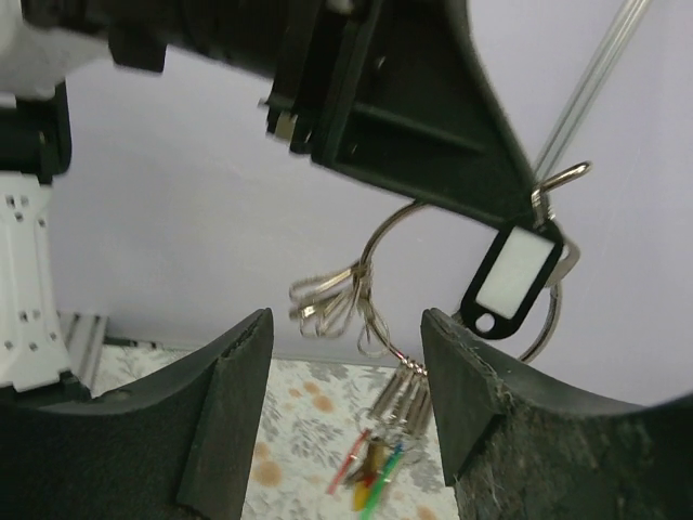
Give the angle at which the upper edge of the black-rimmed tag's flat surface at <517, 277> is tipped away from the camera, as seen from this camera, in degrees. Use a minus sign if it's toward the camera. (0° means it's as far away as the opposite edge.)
4

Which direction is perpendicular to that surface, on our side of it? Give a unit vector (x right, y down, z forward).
(-0.08, -0.10, -0.99)

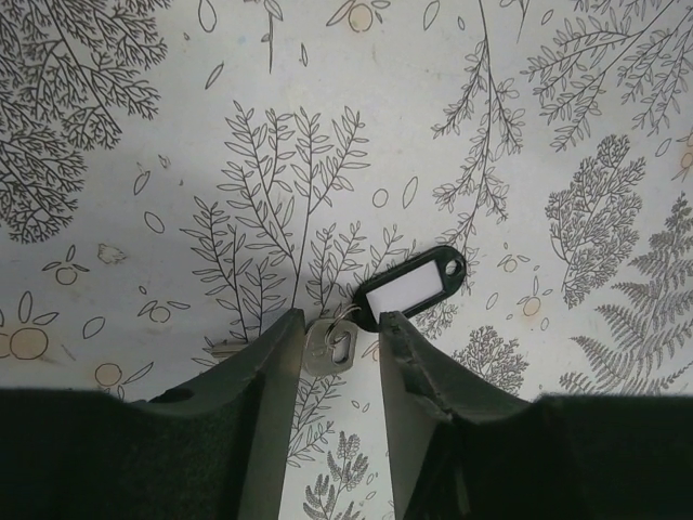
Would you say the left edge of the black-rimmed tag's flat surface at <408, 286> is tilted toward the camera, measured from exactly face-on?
Yes

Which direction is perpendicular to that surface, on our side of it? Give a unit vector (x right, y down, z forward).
(0.32, 0.34, -0.89)

